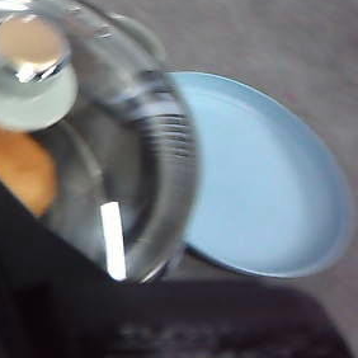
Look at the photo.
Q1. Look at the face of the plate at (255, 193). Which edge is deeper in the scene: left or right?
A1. Right.

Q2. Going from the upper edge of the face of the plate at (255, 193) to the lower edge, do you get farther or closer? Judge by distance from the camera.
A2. Closer.

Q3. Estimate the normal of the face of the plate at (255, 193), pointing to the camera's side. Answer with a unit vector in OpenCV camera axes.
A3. [0.39, -0.53, -0.75]

